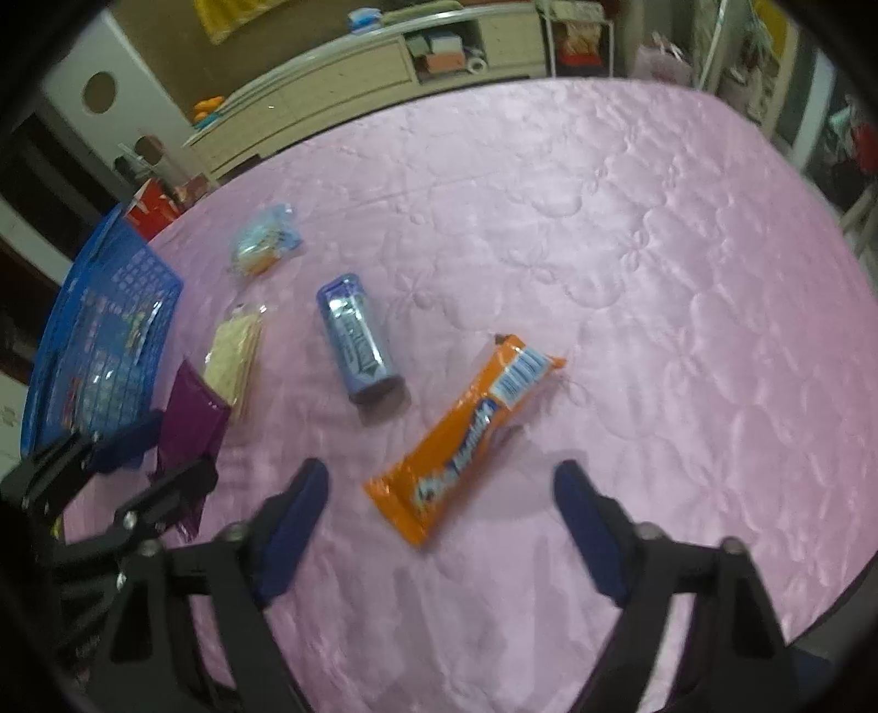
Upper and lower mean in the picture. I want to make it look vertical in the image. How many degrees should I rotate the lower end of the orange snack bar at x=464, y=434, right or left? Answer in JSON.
{"turn": "right", "degrees": 38}
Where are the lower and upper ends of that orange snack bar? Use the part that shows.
x=389, y=528 and x=536, y=338
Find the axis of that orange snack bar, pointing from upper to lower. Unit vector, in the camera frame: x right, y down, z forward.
(-0.61, 0.79, -0.09)
